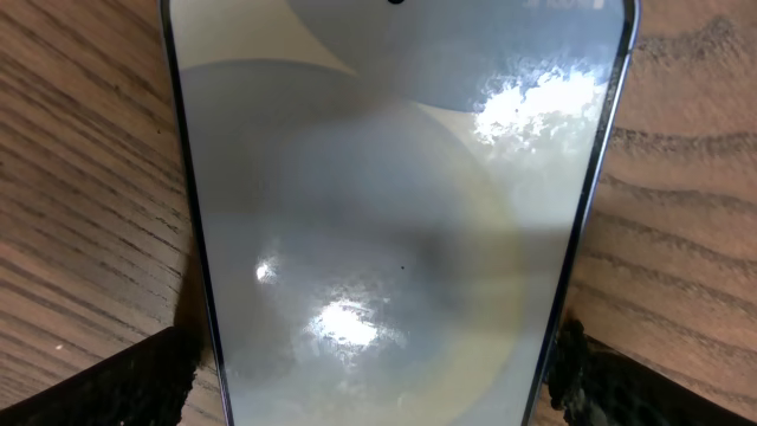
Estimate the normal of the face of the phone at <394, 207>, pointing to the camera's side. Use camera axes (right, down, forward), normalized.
[-0.02, 0.39, -0.92]
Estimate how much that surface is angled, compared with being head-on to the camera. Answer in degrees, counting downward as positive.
22
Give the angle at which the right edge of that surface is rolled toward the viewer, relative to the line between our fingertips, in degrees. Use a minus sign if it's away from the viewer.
1
